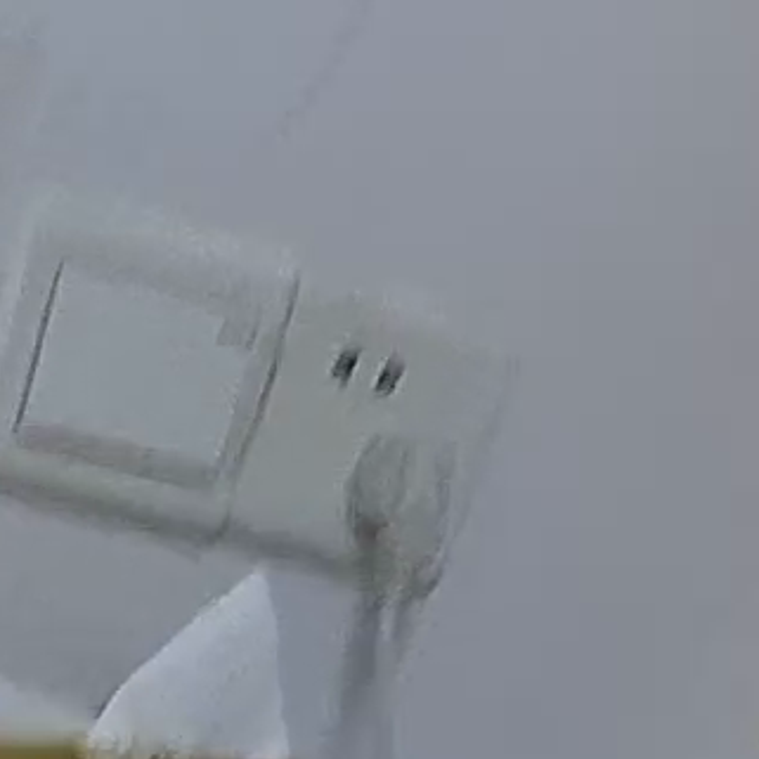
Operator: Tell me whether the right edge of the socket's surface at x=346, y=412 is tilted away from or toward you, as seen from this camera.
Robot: away from me
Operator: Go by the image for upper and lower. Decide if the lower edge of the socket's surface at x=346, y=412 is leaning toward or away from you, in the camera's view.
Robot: away from me
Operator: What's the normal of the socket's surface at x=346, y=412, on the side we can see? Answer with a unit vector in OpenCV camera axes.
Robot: [0.43, 0.27, -0.86]
